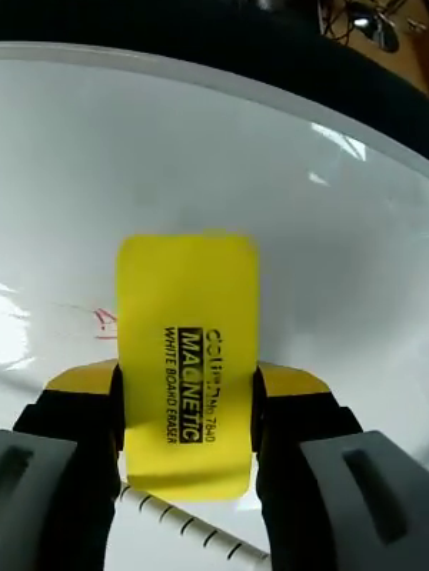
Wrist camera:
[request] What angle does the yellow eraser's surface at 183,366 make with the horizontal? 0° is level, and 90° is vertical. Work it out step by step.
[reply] Normal (right, down, forward): [0.12, 0.01, -0.99]
Up: [0.21, 0.08, -0.97]
Result: 7°
